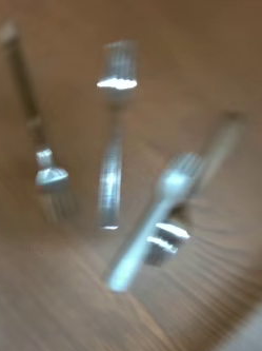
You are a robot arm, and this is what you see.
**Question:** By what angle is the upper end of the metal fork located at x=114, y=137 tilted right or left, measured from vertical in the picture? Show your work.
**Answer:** Ends: upper x=121, y=40; lower x=107, y=228
Result: 4° right

